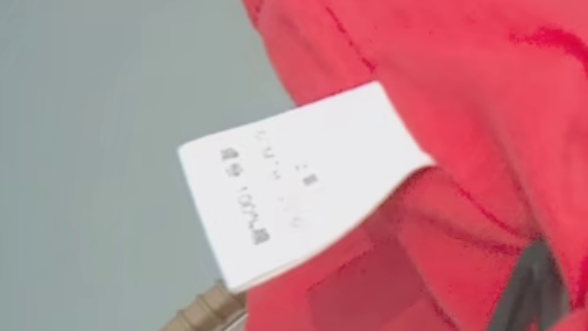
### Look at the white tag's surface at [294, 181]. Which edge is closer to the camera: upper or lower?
lower

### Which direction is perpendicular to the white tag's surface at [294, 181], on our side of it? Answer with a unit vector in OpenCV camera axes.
(-0.20, -0.61, -0.76)

